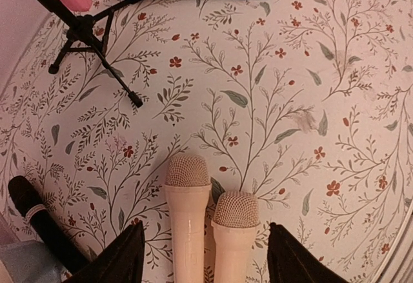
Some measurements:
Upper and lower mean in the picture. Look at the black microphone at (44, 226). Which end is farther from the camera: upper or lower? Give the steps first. Ends: upper (15, 177); lower (80, 270)
Axis, lower to upper (right, down, forward): (-0.73, -0.68, 0.10)
Result: Upper.
